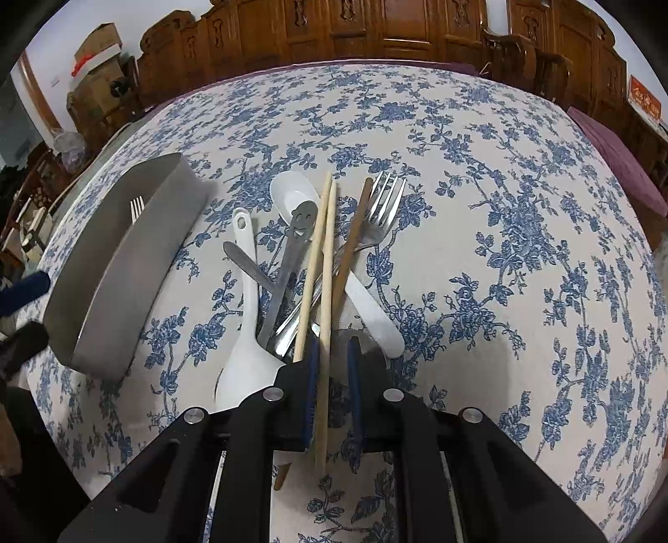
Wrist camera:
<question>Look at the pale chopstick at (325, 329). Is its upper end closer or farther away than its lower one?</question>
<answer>farther away</answer>
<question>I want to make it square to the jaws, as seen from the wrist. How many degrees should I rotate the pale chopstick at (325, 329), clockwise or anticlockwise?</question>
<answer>turn it anticlockwise by 2 degrees</answer>
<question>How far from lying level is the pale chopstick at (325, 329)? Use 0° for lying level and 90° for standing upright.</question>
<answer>1 degree</answer>
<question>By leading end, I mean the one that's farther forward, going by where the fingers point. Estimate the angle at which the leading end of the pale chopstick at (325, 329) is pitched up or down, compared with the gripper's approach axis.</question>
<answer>up by 46 degrees</answer>
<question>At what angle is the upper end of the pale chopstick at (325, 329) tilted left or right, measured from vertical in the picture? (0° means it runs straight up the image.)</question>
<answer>right by 2 degrees</answer>
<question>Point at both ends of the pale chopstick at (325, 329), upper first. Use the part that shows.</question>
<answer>(332, 181) and (319, 475)</answer>
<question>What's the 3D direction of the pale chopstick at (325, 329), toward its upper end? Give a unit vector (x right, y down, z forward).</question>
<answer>(0.03, -0.85, 0.52)</answer>
